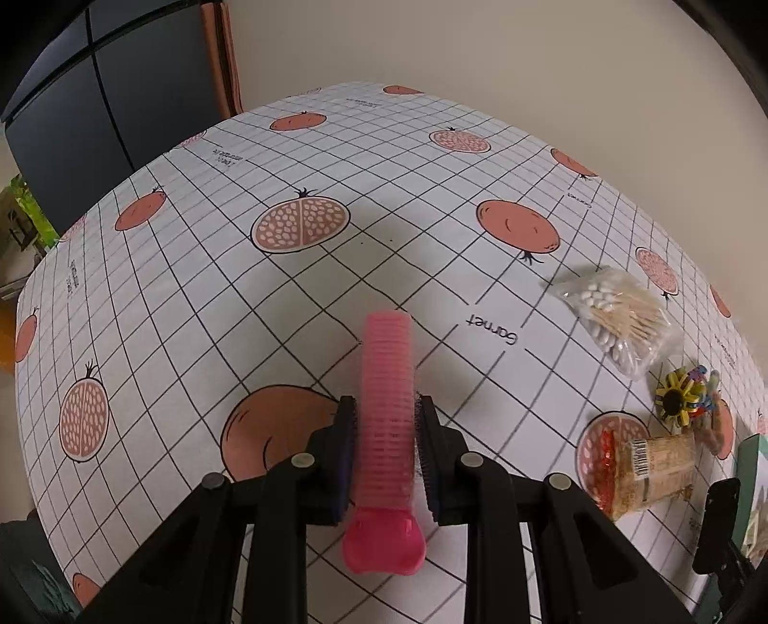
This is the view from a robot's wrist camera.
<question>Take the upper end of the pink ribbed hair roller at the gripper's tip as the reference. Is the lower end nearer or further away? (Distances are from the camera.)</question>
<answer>nearer</answer>
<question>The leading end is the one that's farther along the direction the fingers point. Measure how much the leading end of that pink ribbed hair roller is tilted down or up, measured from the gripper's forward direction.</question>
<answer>up by 39 degrees</answer>
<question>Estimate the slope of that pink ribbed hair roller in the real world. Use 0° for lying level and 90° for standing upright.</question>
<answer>7 degrees</answer>
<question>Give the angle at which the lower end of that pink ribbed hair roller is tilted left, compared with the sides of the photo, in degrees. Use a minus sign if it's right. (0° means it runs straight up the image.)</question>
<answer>2</answer>
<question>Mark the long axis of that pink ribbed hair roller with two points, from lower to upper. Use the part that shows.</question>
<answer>(379, 575) and (387, 310)</answer>
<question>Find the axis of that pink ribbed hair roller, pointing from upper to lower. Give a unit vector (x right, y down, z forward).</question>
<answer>x=-0.03, y=0.77, z=-0.63</answer>
